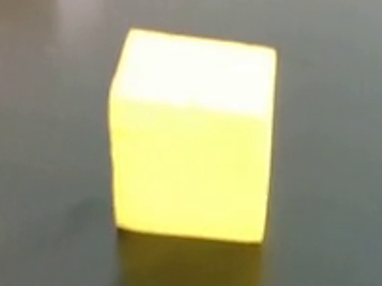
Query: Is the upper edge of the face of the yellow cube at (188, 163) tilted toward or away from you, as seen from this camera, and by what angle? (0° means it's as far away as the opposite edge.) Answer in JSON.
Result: {"direction": "toward", "degrees": 30}
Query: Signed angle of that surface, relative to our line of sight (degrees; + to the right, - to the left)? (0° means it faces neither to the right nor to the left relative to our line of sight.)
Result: -4
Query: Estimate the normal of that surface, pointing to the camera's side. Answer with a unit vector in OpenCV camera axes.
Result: (-0.06, 0.49, -0.87)
